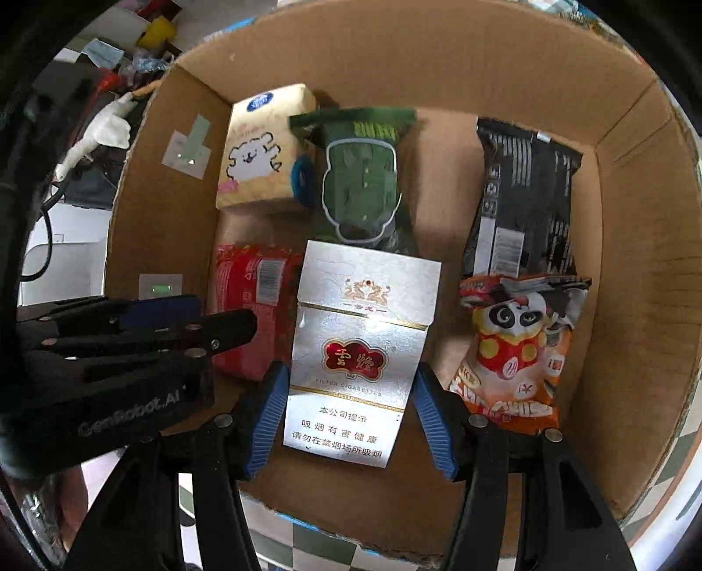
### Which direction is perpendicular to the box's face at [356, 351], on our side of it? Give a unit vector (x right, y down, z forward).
(-0.15, 0.07, -0.99)

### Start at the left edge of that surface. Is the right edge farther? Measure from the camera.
No

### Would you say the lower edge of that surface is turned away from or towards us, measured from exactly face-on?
Away

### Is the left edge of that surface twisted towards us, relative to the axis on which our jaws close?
No

